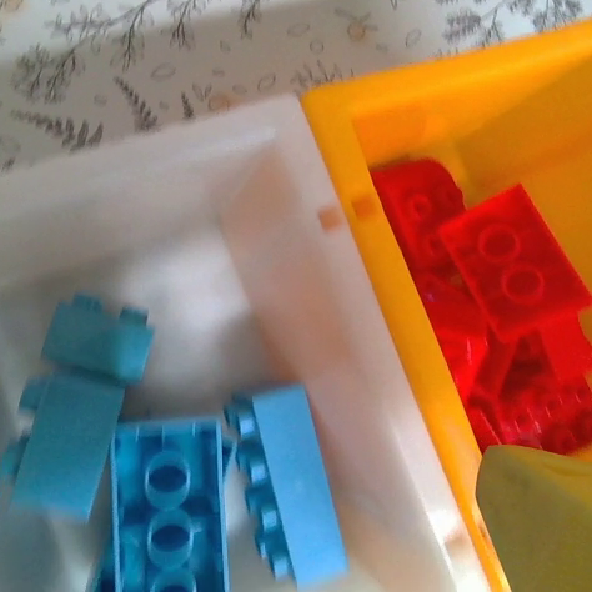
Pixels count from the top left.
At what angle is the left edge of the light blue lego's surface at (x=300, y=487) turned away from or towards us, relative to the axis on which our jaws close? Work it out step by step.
Normal (right, down, forward): x=0.32, y=-0.12, z=-0.94
Line between the fingertips: x=0.99, y=-0.02, z=0.13
Result: towards by 12°
